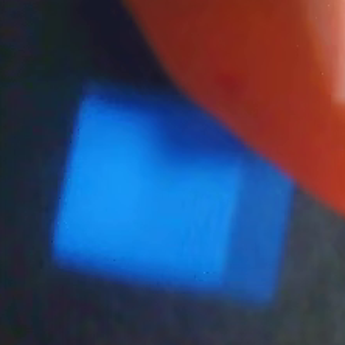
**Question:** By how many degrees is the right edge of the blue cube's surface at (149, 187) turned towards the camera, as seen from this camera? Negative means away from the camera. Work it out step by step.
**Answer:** Normal (right, down, forward): x=-0.37, y=-0.18, z=-0.91
Result: 23

